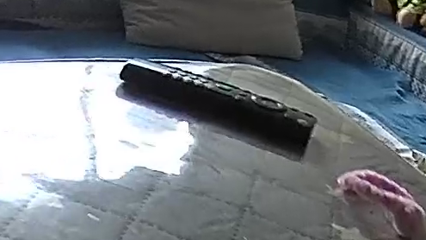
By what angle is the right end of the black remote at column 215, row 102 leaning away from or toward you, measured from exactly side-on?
toward by 9 degrees

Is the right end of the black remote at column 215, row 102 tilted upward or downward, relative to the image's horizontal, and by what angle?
down by 19 degrees

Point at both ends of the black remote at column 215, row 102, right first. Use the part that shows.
column 310, row 138 and column 119, row 72

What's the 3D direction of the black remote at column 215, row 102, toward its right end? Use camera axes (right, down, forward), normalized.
(0.93, 0.33, -0.15)

